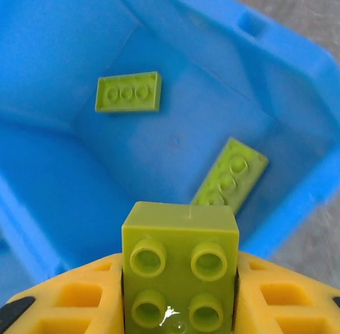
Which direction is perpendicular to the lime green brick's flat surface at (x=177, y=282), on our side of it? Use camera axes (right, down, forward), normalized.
x=-0.07, y=0.17, z=-0.98
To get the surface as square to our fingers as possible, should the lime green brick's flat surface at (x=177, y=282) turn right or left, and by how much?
Turn it right by 2°.
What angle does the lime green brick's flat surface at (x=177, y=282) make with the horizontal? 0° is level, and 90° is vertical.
25°.
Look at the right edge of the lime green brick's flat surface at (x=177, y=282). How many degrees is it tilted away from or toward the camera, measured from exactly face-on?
Toward by 3°.
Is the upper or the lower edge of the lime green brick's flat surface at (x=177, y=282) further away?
Lower.
